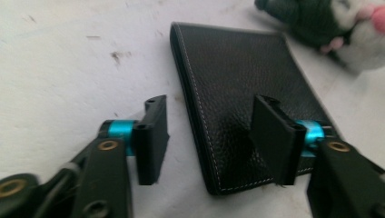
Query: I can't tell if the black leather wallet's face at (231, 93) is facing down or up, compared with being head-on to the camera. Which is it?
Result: up
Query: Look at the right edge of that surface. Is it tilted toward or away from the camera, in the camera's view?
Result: away from the camera
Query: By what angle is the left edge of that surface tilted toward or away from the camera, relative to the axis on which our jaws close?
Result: toward the camera by 17 degrees
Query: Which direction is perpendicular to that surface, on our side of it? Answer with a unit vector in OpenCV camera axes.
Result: (0.30, -0.47, -0.83)
